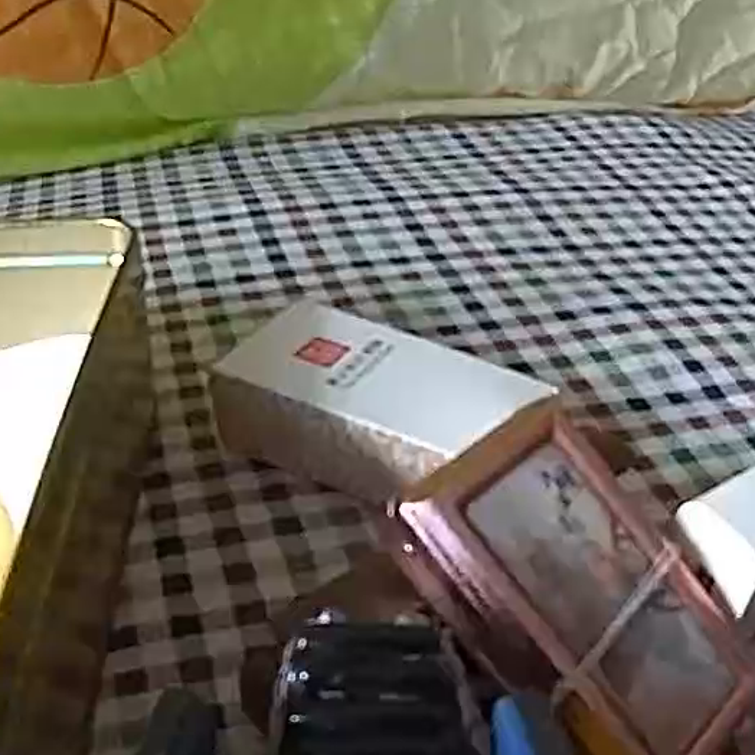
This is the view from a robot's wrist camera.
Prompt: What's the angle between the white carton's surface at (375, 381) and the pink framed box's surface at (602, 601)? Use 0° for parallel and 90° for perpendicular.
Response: 29 deg

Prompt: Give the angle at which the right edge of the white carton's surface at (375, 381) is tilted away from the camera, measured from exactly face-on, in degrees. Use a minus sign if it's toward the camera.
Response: 3

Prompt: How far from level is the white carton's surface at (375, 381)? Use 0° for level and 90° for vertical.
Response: 1 deg

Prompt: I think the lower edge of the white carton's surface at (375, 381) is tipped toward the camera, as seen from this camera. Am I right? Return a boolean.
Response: True

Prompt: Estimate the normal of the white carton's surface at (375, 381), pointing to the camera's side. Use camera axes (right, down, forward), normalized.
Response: (0.03, -0.82, -0.57)

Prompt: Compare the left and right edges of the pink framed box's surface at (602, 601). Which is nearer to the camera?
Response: The left edge

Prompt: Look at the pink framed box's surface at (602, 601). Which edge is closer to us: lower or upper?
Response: The lower edge

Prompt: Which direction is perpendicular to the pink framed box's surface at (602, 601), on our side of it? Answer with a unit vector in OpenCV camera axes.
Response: (0.34, -0.50, -0.79)

